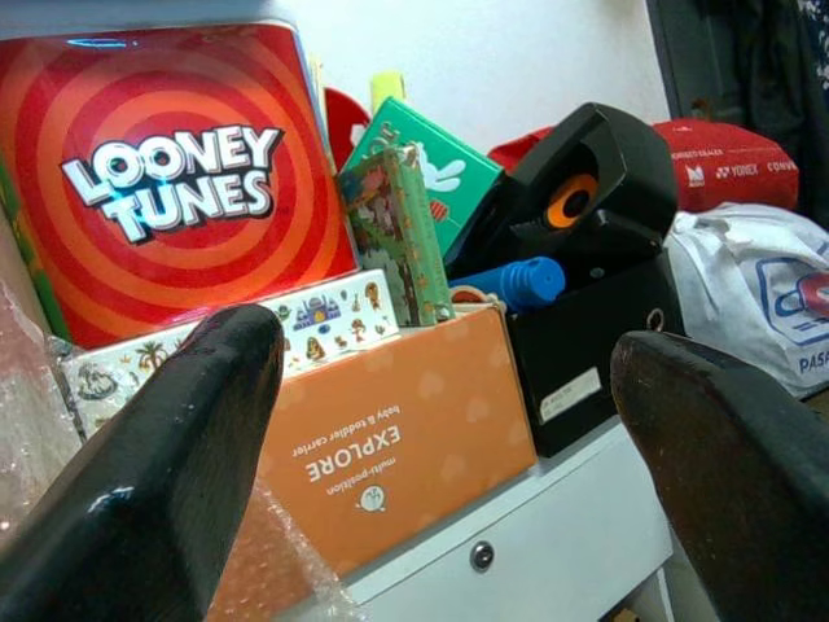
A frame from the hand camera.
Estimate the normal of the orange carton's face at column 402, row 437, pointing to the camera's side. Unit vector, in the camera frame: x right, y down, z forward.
x=0.47, y=-0.02, z=-0.88
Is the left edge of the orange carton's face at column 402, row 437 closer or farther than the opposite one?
Closer
